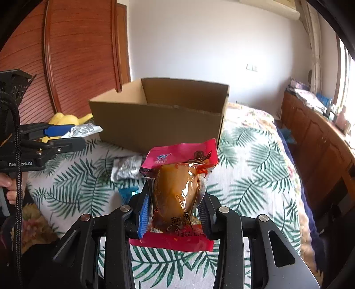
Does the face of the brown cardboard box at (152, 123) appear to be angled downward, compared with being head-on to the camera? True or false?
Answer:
True
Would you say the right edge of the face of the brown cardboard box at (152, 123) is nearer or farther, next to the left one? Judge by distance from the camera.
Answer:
Nearer
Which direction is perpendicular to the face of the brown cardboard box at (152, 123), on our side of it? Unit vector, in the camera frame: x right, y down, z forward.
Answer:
x=-0.37, y=0.60, z=-0.71
